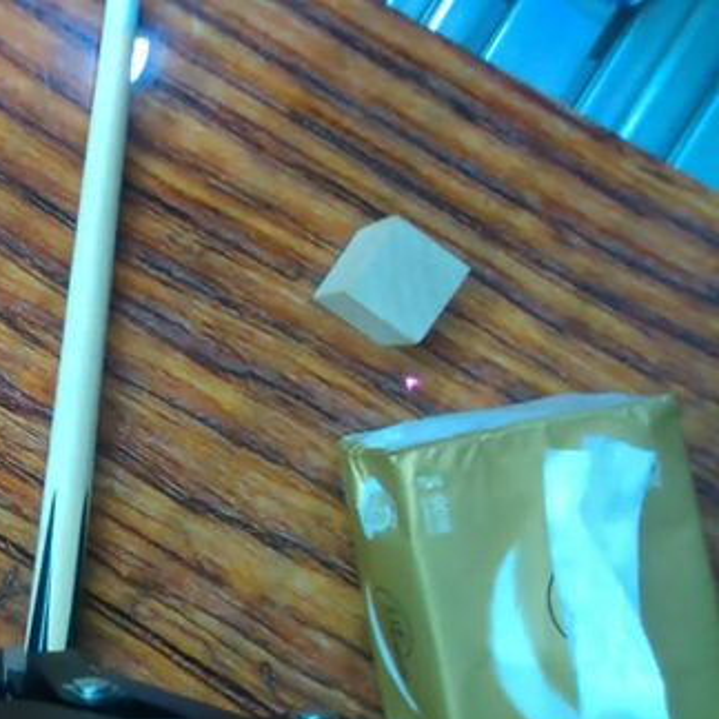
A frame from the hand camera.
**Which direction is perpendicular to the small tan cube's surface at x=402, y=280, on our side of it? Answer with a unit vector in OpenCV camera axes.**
x=0.34, y=0.02, z=-0.94

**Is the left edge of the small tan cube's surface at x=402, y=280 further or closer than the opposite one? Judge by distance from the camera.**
closer

